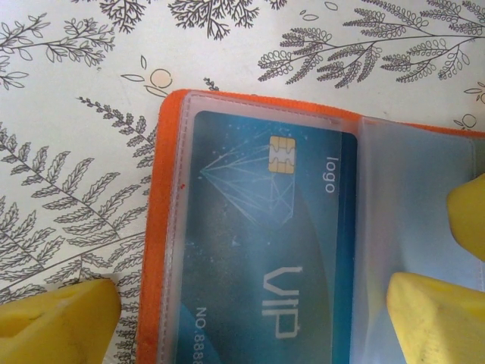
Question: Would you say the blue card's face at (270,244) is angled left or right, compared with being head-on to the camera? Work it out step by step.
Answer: Normal (right, down, forward): x=0.20, y=-0.10, z=-0.97
Result: right

